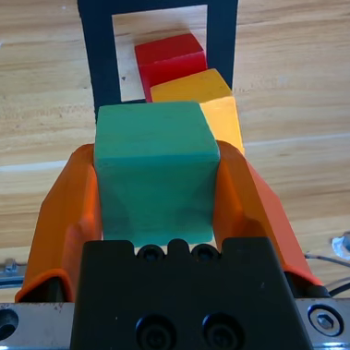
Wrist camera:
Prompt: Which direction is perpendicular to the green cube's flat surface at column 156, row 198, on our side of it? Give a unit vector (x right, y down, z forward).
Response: (0.11, 0.55, -0.83)

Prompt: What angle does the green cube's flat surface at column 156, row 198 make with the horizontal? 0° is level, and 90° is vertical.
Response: 4 degrees.

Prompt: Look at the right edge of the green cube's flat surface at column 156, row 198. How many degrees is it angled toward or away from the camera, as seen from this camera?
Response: 5 degrees away.

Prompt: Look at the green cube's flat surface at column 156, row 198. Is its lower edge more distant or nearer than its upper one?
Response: More distant.

